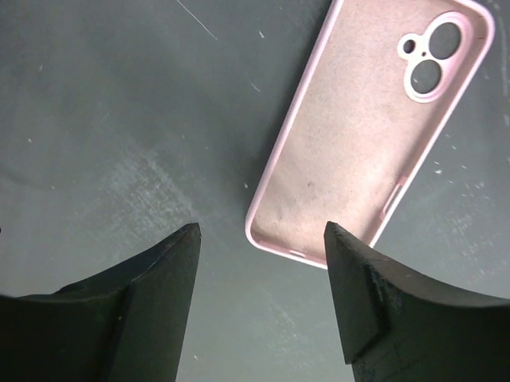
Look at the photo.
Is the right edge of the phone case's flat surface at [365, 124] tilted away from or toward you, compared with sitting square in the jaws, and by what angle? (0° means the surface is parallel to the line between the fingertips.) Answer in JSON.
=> {"direction": "away", "degrees": 4}
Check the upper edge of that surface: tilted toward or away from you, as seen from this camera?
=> toward
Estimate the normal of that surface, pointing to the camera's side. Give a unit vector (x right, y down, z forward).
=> (0.03, 0.38, -0.92)
